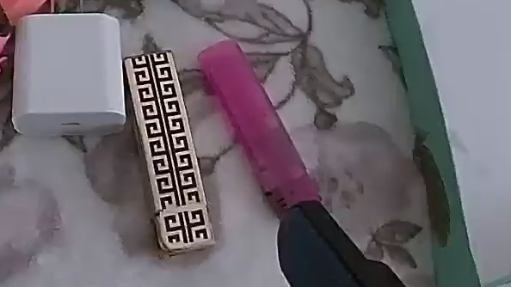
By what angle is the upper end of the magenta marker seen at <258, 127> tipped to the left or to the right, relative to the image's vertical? to the left by 28°
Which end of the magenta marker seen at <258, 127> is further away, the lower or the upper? the upper end
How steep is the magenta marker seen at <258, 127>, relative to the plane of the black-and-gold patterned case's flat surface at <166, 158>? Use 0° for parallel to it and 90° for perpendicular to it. 1°
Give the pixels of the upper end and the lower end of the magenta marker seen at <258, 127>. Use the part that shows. <211, 44> and <301, 211>
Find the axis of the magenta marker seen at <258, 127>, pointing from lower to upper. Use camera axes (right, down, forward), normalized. (-0.48, -0.87, 0.13)
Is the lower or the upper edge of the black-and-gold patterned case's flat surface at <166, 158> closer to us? the lower edge
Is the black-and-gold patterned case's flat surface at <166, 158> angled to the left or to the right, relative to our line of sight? to the right
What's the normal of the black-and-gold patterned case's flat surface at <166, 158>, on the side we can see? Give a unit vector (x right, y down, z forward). (0.30, -0.28, -0.91)
